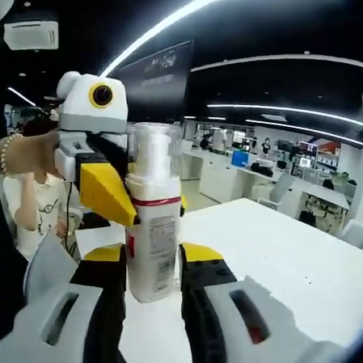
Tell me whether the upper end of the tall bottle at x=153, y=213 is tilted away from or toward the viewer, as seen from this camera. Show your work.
Ends: upper x=156, y=123; lower x=151, y=302
Axis, lower to upper (right, down, forward): x=0.04, y=-0.99, z=-0.16
Result: toward
